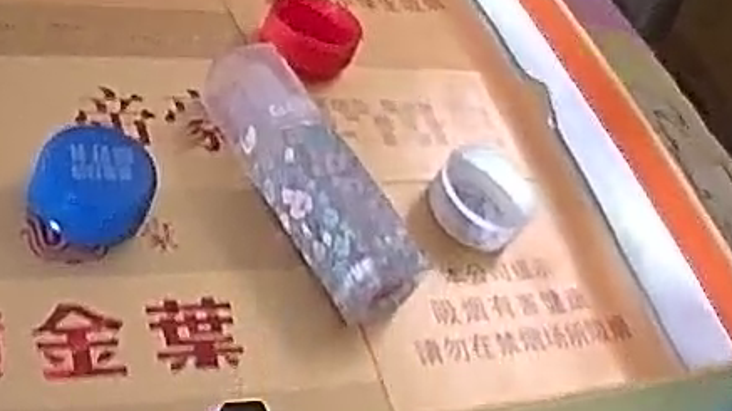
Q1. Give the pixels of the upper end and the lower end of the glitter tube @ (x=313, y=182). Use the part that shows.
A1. (x=225, y=56) and (x=399, y=309)

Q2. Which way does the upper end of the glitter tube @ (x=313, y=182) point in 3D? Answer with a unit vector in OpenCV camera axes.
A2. [-0.54, -0.75, 0.38]

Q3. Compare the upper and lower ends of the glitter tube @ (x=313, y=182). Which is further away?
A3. Upper.

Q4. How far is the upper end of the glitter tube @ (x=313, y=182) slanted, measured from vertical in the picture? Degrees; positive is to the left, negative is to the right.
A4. 35

